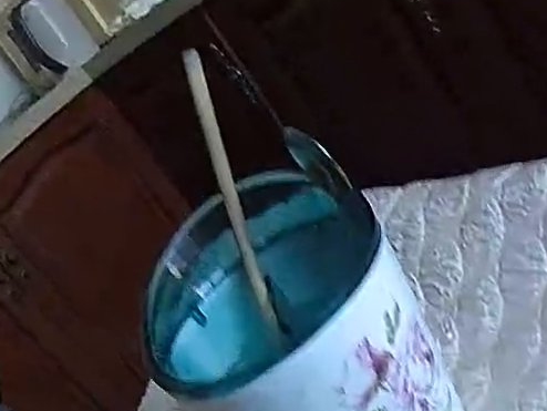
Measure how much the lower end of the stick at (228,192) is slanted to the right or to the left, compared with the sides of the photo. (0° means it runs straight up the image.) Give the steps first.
Ends: lower (273,336); upper (188,48)
Result: Right by 17 degrees

